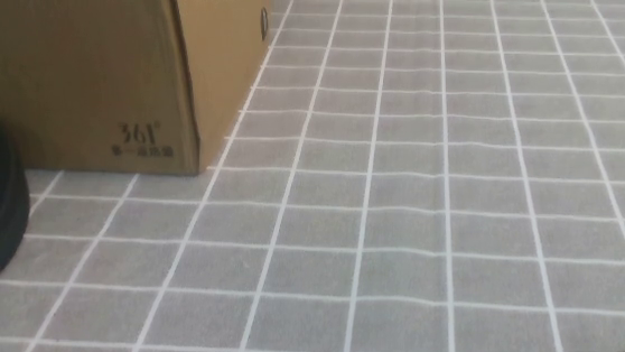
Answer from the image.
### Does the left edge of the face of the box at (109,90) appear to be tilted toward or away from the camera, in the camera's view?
Away

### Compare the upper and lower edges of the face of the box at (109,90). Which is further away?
The lower edge

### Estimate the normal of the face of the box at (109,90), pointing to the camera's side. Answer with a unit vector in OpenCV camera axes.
x=-0.13, y=0.55, z=-0.83

